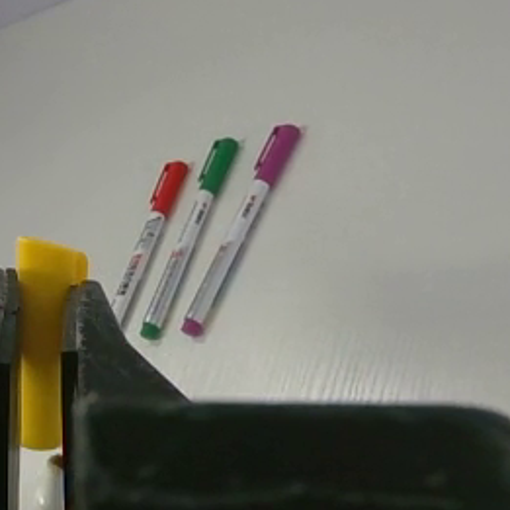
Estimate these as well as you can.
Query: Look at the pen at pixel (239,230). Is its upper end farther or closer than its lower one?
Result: Farther
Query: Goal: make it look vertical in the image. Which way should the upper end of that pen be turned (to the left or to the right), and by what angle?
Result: Turn it left by 26°
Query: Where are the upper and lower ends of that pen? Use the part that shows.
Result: (290,124) and (188,334)
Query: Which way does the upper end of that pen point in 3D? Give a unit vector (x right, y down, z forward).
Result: [0.41, -0.86, 0.30]
